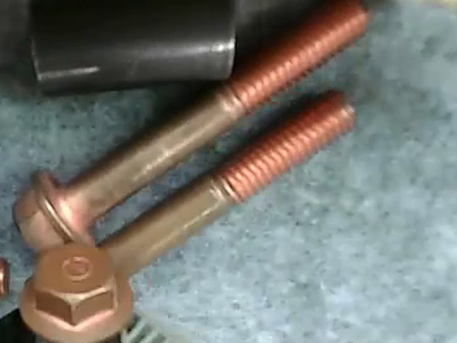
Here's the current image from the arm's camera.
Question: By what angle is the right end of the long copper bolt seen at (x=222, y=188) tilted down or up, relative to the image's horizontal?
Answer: 33 degrees up.

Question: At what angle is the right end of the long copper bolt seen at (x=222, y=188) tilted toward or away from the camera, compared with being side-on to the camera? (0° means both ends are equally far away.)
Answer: 2 degrees away from the camera.

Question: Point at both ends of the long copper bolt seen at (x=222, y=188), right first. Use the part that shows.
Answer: (x=350, y=106) and (x=109, y=261)

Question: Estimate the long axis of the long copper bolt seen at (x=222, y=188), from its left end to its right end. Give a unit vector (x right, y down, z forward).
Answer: (0.83, -0.55, 0.05)

